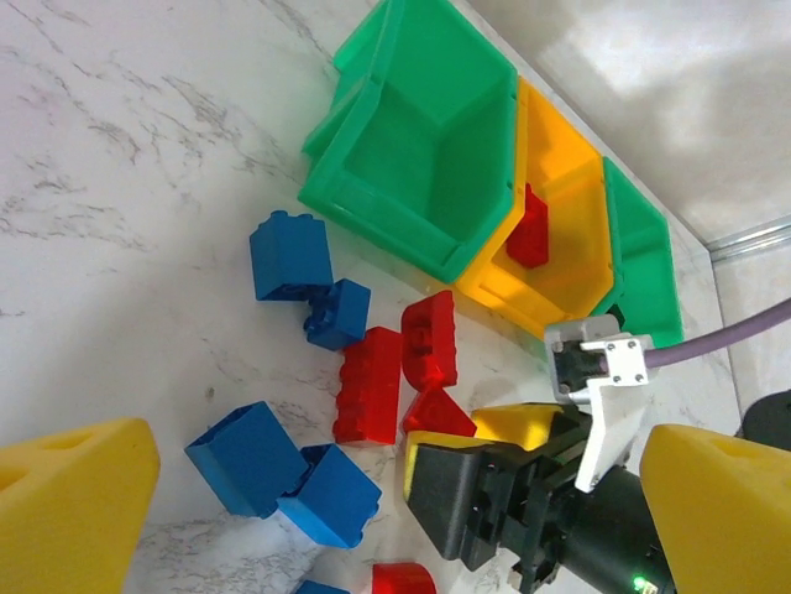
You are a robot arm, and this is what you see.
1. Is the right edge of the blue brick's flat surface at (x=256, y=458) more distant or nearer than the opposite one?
More distant
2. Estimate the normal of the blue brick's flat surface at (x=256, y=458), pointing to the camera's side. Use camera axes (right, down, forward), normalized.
(0.62, -0.28, -0.73)
